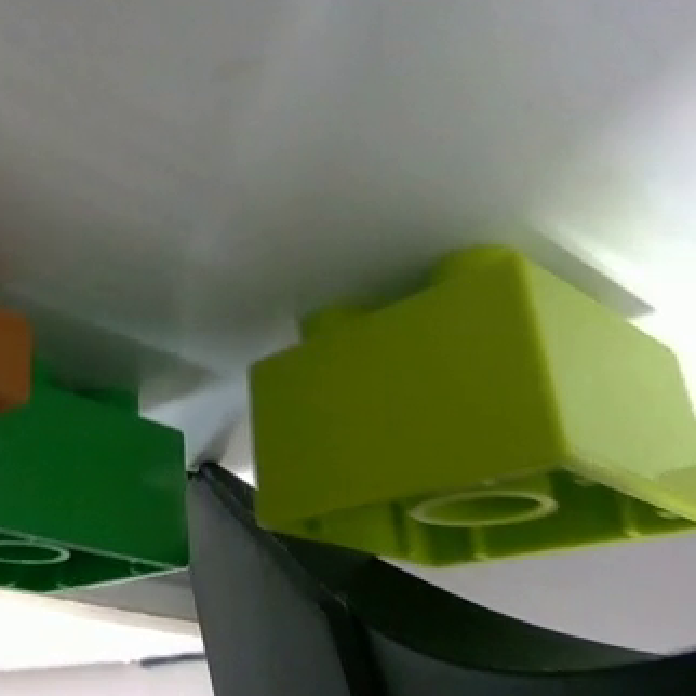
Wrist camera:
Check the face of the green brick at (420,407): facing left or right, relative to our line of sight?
Left.
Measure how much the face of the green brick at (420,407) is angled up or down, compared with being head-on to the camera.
Up by 15 degrees.
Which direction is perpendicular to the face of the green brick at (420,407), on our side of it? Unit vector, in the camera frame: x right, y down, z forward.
[-0.49, -0.29, -0.82]
